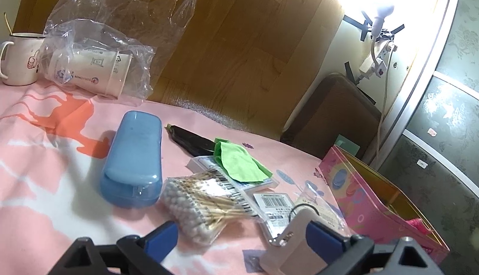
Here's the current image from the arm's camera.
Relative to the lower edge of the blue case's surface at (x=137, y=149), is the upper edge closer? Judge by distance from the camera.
No.
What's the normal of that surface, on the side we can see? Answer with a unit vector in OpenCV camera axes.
(0.43, -0.84, -0.33)
